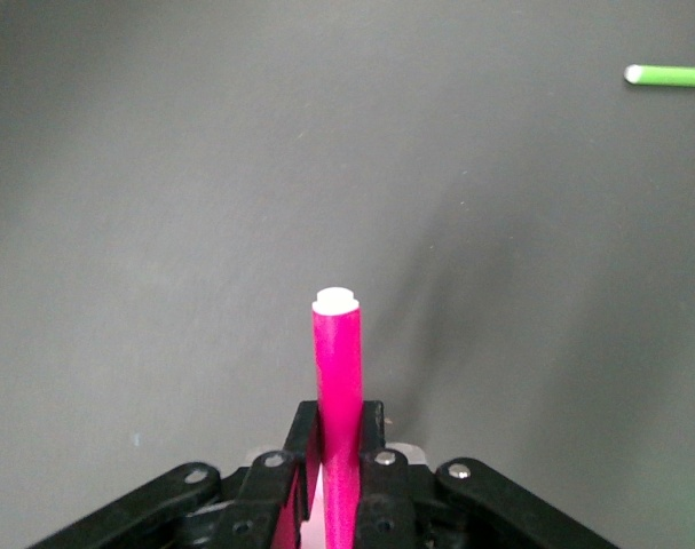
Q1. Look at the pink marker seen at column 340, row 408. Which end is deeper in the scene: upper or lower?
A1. lower

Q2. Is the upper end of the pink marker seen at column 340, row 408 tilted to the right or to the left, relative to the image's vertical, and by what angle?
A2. left by 1 deg

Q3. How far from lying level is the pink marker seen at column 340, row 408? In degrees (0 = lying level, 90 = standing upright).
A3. 13 deg

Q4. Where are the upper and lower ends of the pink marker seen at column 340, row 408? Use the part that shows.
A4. column 337, row 287 and column 343, row 548

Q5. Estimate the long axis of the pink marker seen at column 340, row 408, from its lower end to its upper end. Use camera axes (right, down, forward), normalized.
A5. x=-0.02, y=-0.97, z=-0.22

